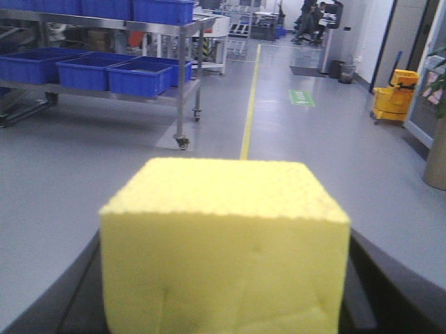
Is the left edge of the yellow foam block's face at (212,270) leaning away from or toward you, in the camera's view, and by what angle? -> 0 deg
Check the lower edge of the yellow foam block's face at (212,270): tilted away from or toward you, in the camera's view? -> away
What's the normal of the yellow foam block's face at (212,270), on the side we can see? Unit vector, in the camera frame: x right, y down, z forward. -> x=0.02, y=0.29, z=-0.96
